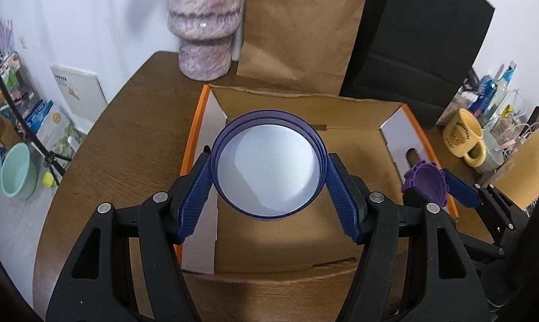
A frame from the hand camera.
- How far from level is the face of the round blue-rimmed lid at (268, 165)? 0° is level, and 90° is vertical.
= 18°
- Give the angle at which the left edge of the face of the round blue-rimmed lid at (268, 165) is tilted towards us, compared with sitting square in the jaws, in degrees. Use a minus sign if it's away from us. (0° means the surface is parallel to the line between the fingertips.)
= 0
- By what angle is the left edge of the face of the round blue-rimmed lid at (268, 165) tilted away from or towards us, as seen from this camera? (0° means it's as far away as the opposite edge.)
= Towards by 1°
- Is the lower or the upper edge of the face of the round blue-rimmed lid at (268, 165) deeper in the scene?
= Upper
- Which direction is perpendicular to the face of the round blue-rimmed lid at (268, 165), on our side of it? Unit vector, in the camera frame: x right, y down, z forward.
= x=0.02, y=-0.26, z=-0.97
